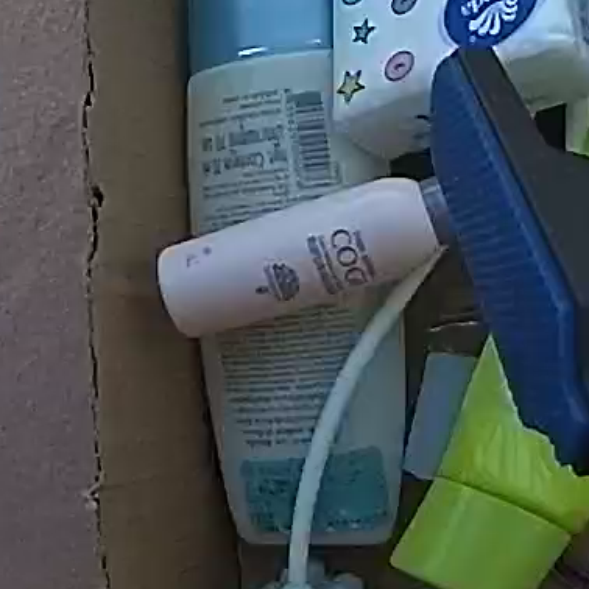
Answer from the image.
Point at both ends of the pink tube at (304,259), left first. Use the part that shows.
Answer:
(162,301) and (443,211)
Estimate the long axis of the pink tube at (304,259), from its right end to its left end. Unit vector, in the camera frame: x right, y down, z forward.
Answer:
(-0.94, 0.29, 0.17)
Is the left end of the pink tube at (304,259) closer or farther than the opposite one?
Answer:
Farther
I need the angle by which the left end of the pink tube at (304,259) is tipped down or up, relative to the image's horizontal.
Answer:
Down by 18 degrees
